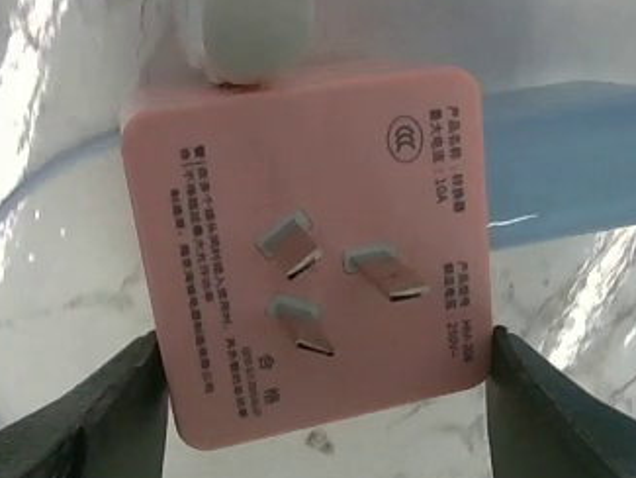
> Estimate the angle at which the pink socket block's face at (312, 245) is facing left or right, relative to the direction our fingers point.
right by 16 degrees
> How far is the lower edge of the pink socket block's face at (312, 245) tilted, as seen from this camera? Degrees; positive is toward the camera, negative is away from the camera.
-17
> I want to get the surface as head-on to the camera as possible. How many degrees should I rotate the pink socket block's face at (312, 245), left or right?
turn it left by 12 degrees
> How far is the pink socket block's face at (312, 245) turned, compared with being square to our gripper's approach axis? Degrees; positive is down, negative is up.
-32
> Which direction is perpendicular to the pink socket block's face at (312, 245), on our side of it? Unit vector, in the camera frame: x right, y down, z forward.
(0.21, 0.27, -0.94)
